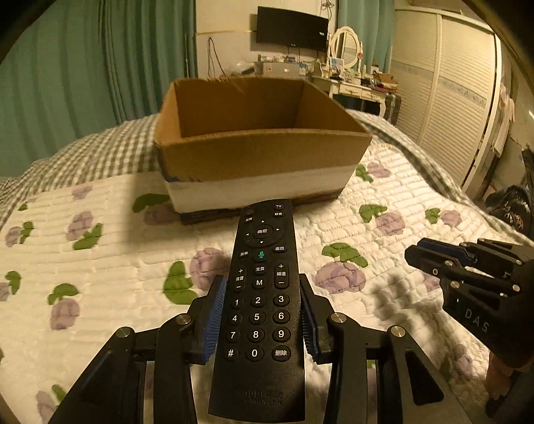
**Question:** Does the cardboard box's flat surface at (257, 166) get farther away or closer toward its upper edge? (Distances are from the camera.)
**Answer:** Closer.

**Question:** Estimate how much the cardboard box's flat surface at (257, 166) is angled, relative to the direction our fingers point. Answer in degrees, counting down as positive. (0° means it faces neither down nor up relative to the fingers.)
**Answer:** 41

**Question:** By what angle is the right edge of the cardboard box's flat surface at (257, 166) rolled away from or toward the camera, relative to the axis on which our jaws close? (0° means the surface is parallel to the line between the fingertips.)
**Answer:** 17° away.

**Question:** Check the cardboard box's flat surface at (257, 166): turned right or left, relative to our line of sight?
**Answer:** Right.

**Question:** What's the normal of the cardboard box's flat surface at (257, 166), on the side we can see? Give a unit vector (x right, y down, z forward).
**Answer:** (0.31, 0.75, -0.58)

